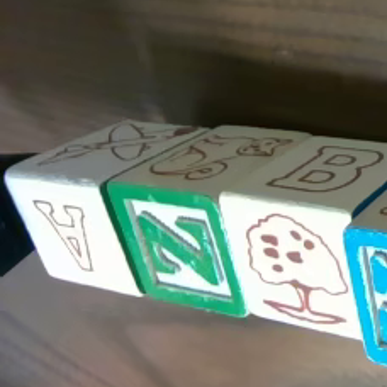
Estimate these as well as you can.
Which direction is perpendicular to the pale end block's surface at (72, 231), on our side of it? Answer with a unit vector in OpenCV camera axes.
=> (-0.71, 0.46, -0.53)
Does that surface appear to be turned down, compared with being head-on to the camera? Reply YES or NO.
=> YES
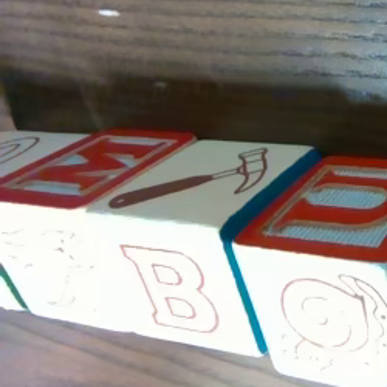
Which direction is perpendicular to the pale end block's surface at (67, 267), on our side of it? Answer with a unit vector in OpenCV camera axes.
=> (-0.62, 0.55, -0.57)
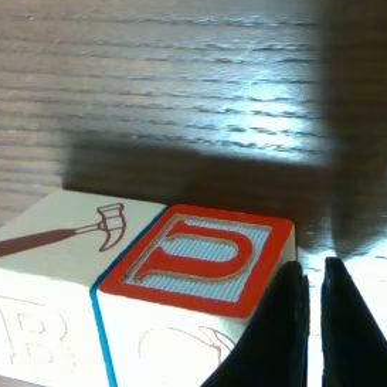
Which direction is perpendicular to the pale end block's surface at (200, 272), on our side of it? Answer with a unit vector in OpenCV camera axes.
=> (-0.16, -0.79, -0.59)
